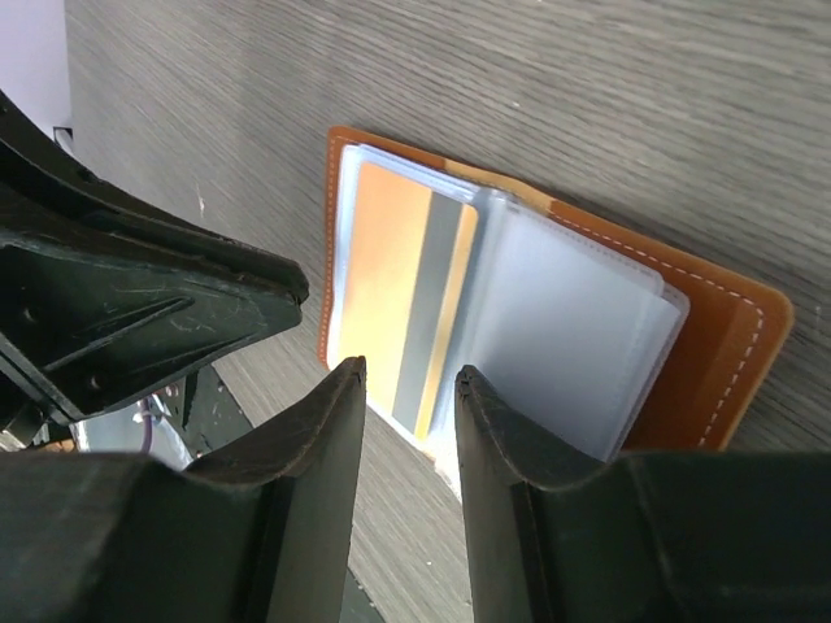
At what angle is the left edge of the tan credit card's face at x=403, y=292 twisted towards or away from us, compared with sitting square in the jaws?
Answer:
47° away from us.
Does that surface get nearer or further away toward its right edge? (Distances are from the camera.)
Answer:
Nearer.
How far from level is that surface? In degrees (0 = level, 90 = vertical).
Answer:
1°.
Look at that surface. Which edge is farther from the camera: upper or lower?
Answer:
The lower edge.
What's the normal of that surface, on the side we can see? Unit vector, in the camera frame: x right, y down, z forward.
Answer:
[-0.74, 0.18, -0.65]
